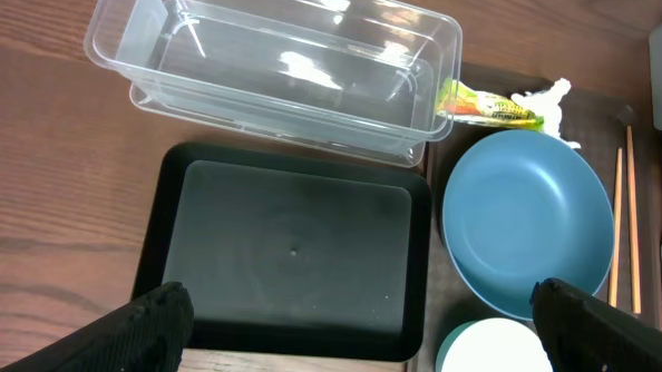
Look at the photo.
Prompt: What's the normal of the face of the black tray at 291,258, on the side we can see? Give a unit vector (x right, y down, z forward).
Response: x=0.09, y=-0.18, z=-0.98

